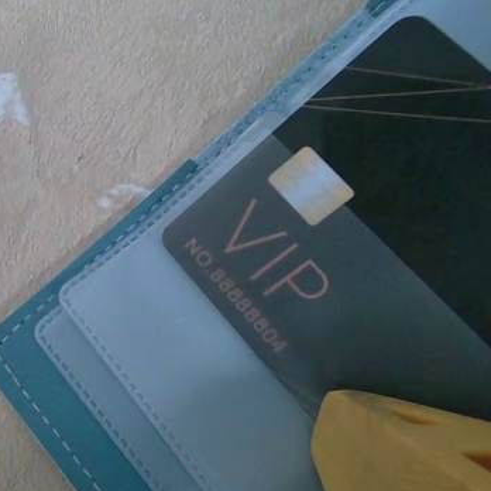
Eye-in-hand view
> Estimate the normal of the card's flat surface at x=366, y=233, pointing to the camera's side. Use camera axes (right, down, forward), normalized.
(0.11, -0.12, -0.99)
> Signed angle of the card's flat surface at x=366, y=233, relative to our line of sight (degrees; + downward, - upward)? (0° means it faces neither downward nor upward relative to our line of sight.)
-8
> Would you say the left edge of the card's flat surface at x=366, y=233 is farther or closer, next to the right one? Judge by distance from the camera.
closer
